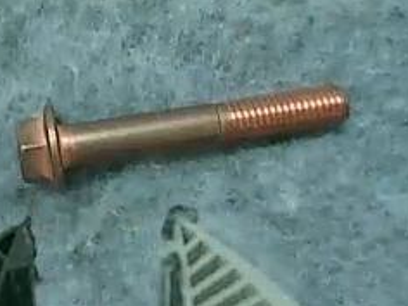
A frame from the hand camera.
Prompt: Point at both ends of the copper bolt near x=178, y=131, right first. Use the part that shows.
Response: x=350, y=103 and x=18, y=156

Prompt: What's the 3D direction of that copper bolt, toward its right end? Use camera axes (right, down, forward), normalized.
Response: [0.97, -0.16, 0.19]

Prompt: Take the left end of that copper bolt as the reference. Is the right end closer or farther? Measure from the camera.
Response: Farther.

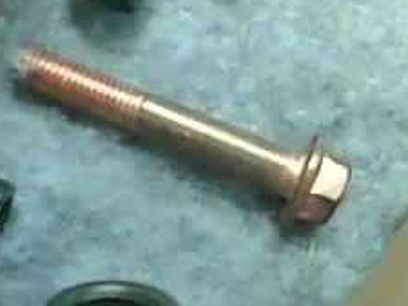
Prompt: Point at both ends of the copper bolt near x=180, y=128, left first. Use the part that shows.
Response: x=16, y=61 and x=343, y=195

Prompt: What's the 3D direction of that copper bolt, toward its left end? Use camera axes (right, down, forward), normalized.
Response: [-0.92, -0.38, 0.03]

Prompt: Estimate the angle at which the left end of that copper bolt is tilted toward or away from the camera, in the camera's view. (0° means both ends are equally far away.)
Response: Away from the camera by 4°.

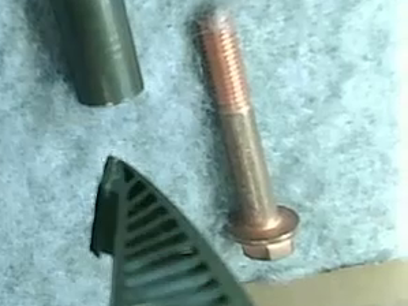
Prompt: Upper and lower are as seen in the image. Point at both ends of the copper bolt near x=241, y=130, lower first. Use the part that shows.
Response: x=270, y=260 and x=214, y=10

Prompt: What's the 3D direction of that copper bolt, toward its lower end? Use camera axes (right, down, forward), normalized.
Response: [0.18, 0.89, 0.41]

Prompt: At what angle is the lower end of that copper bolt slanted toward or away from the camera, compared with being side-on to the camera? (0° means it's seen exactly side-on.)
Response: Away from the camera by 24°.

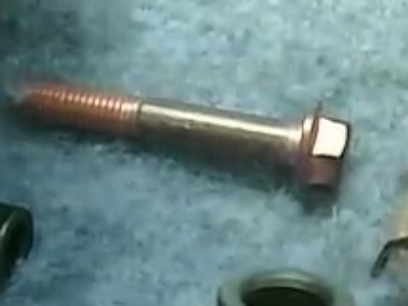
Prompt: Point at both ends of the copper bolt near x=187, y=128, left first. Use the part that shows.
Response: x=16, y=96 and x=346, y=157

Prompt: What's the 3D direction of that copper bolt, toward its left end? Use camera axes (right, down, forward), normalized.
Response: [-0.96, -0.18, 0.23]

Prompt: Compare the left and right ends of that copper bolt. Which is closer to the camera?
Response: The right end.

